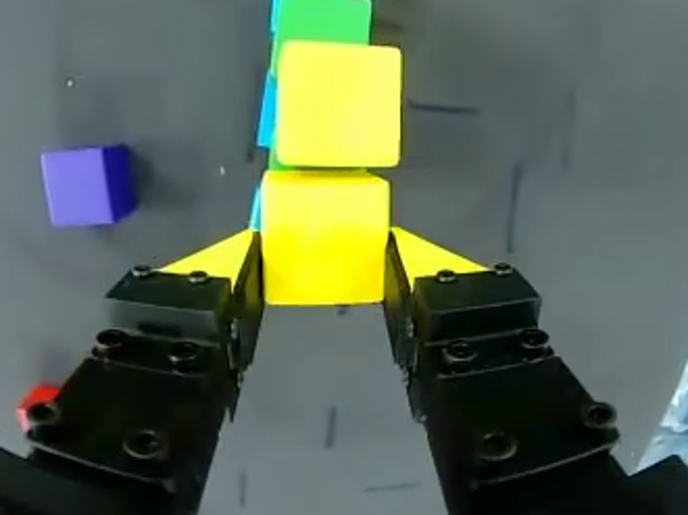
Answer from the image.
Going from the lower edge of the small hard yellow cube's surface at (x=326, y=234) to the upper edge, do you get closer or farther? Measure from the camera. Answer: Closer
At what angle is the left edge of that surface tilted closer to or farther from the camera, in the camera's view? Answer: 4° closer to the camera
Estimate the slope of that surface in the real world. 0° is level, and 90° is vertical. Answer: 3°
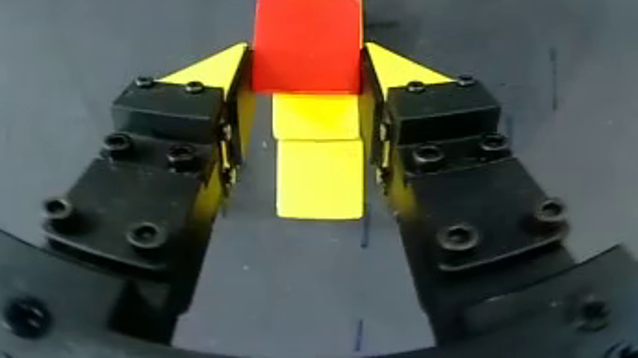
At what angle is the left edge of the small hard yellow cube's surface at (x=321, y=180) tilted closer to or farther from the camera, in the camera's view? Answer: 5° farther from the camera
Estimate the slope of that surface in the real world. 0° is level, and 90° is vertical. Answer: 1°
